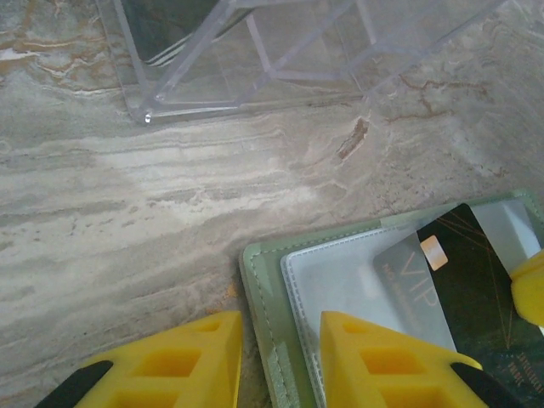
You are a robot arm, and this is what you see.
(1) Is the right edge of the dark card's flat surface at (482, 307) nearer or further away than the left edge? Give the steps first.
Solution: Normal (right, down, forward): (0.33, -0.24, -0.91)
Result: further away
